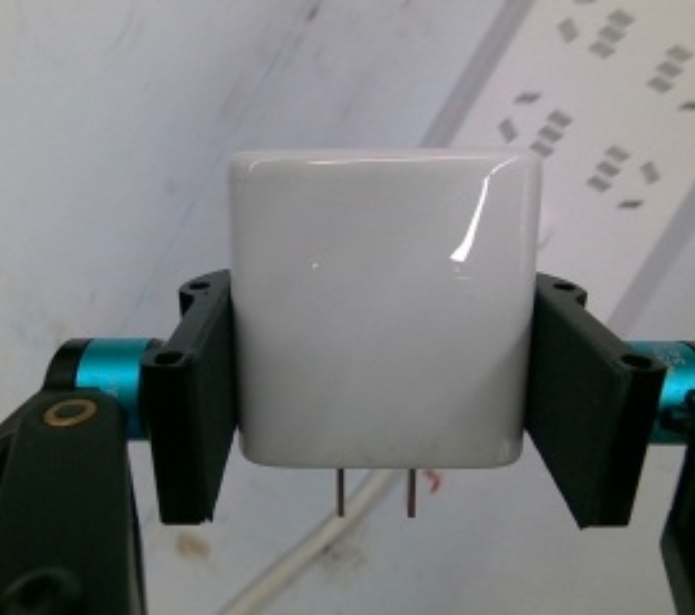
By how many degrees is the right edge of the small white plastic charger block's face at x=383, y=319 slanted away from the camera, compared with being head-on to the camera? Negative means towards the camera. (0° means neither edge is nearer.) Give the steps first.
Normal (right, down, forward): (0.01, 0.18, -0.98)
Result: 4
